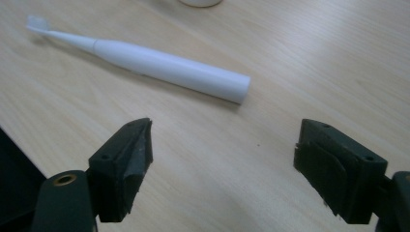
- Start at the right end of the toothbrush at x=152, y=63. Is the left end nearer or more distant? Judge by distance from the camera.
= More distant.
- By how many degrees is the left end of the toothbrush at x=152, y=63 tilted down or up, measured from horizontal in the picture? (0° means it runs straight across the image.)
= Up by 17°.
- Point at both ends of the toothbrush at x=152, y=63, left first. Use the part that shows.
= x=26, y=25 and x=247, y=92
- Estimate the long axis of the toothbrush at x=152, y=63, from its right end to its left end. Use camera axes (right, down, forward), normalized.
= (-0.94, -0.31, 0.14)
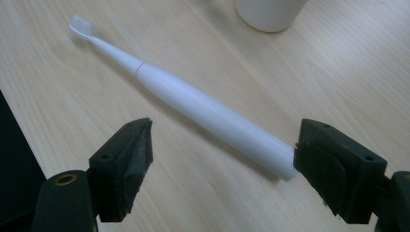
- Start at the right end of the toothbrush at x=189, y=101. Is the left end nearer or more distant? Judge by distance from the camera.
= More distant.
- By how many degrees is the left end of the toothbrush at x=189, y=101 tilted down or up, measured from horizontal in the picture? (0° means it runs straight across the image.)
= Up by 32°.
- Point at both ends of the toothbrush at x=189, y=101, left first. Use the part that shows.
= x=68, y=24 and x=298, y=170
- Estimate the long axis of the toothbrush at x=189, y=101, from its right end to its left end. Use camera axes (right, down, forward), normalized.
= (-0.83, -0.53, 0.14)
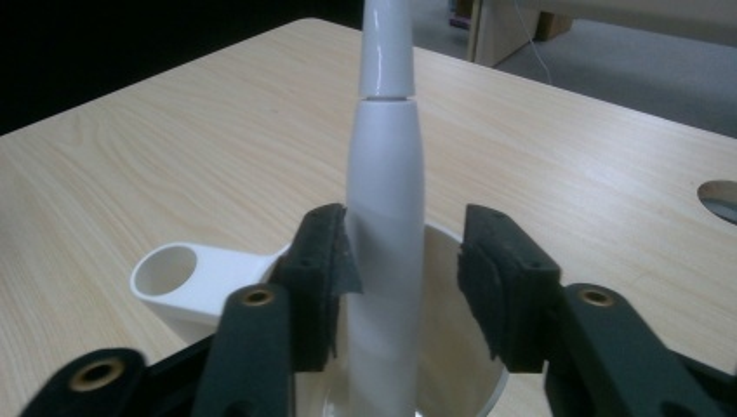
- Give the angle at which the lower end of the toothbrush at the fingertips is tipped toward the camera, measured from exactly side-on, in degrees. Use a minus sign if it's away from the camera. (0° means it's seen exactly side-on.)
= -12
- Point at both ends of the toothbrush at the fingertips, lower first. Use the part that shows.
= x=381, y=416 and x=390, y=0
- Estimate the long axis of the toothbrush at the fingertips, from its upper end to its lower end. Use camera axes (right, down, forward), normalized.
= (-0.01, 0.99, 0.16)
